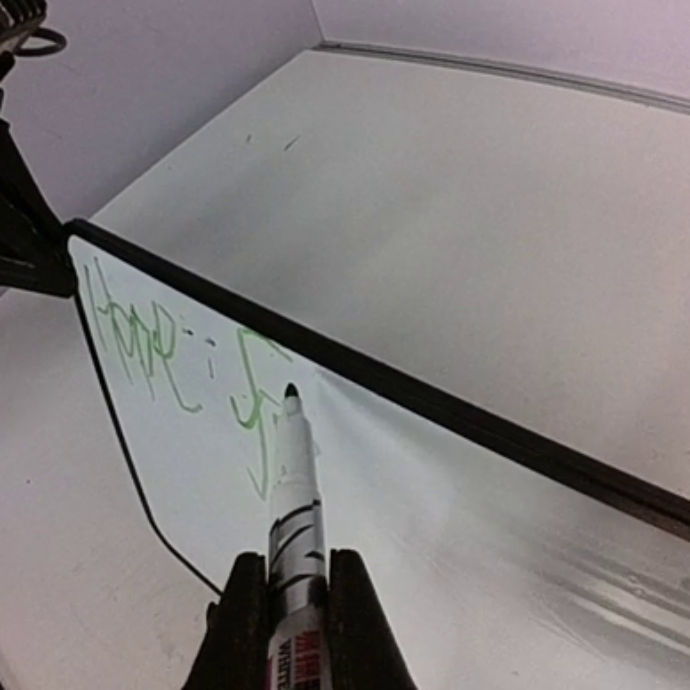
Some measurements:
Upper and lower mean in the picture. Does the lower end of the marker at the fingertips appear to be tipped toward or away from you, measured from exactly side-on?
toward
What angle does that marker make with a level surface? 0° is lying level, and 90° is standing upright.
24°
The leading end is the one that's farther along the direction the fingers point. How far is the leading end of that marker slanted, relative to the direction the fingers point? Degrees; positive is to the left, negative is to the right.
1
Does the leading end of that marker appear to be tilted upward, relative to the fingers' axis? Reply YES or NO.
NO
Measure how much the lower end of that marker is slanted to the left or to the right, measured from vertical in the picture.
1° right
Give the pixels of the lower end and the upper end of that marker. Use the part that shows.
(301,689) and (294,384)
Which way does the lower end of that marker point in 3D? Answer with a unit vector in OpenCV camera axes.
x=0.09, y=0.43, z=-0.90
